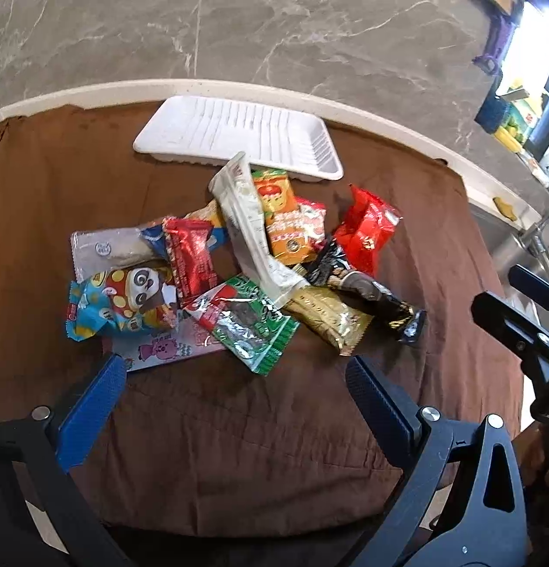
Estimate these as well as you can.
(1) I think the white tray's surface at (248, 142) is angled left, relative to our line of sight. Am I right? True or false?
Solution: False.
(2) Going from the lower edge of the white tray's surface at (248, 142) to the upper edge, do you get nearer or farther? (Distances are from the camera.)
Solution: Farther.
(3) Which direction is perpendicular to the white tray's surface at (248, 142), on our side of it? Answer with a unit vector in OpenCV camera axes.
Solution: (0.23, -0.49, -0.84)
